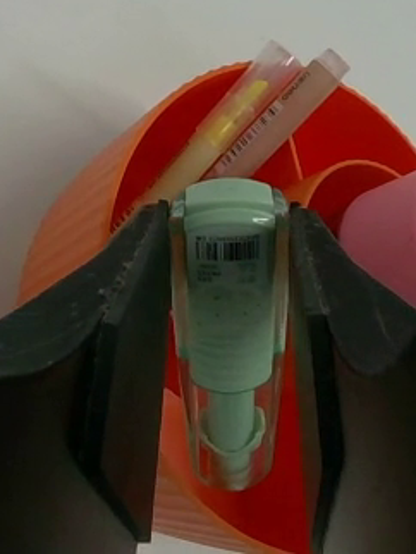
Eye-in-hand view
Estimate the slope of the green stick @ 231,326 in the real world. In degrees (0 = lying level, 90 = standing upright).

40 degrees

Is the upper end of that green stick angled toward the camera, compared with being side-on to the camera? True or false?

True

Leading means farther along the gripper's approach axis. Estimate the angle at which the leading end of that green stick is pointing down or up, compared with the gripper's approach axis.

64 degrees up

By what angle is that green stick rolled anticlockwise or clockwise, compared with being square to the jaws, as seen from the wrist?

2 degrees clockwise

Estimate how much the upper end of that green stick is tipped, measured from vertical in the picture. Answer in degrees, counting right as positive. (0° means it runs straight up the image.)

0

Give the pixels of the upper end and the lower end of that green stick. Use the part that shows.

230,178 and 231,491

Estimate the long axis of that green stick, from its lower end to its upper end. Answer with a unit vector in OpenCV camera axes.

[-0.02, -0.81, -0.58]

